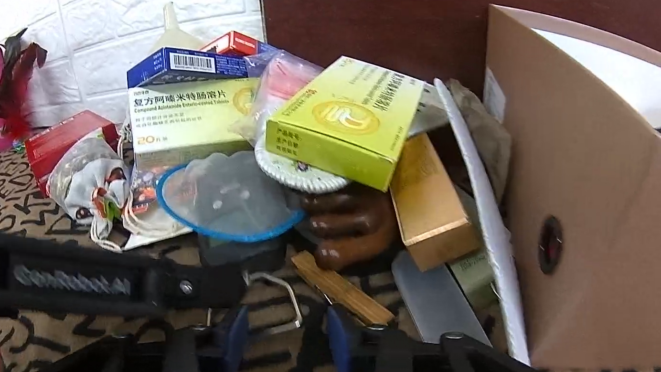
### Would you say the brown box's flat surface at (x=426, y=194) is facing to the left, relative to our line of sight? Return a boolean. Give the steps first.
Normal (right, down, forward): [-0.50, -0.66, -0.56]
Result: True

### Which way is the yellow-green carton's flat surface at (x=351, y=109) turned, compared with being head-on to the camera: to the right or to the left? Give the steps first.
Normal (right, down, forward): [0.15, -0.76, -0.63]
Result: Right.

